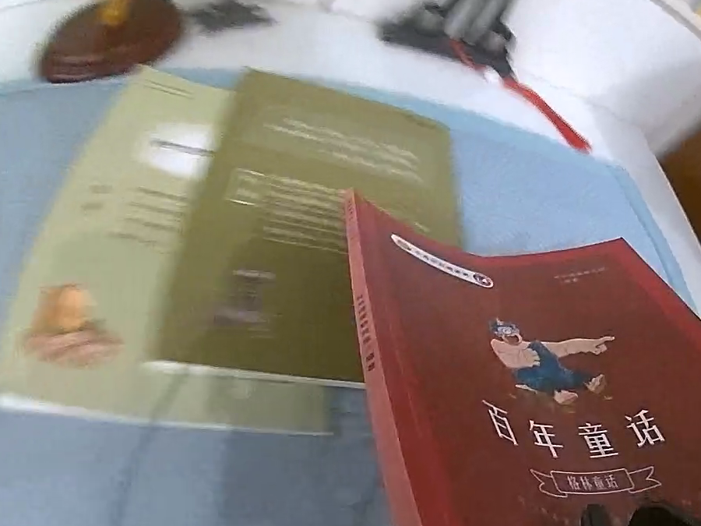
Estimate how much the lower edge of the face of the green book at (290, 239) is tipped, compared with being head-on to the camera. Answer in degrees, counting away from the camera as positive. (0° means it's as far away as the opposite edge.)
-39
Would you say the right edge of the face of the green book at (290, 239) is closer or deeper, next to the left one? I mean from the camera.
Deeper.
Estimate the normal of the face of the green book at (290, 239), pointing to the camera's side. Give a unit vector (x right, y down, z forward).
[0.31, -0.57, -0.76]
